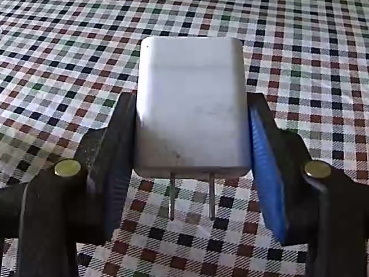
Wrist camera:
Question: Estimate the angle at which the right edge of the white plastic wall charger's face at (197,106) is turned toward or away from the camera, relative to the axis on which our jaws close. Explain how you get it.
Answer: Normal (right, down, forward): (-0.02, -0.23, -0.97)
Line between the fingertips: (1.00, 0.00, -0.01)
Result: Toward the camera by 1 deg

